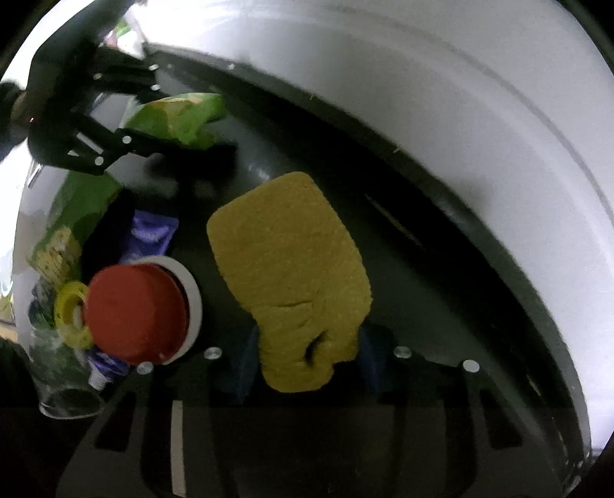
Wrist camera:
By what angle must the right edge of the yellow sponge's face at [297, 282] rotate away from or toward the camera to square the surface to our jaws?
turn it 3 deg toward the camera
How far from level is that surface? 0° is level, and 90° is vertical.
20 deg
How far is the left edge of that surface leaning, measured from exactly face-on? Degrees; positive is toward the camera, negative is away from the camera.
0
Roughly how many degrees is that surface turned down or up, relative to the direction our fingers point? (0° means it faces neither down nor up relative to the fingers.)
15 deg up
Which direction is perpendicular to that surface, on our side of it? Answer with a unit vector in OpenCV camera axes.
(0.04, -0.01, -1.00)
